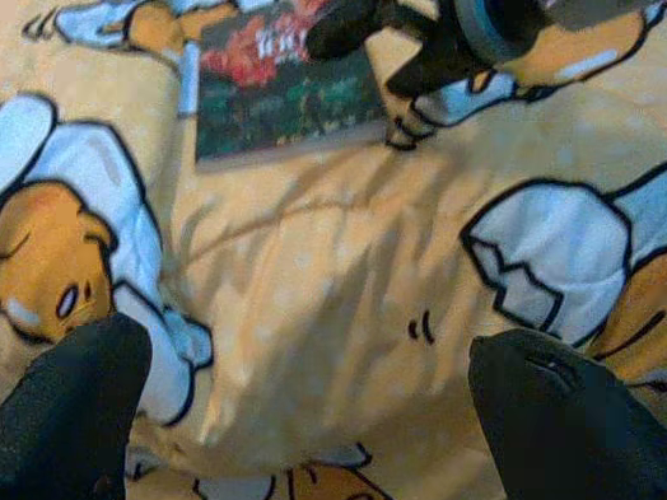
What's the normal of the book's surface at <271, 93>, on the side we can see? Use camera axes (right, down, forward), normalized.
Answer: [-0.12, -0.62, -0.77]
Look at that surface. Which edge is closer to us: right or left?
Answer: right
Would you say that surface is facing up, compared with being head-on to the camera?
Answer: yep
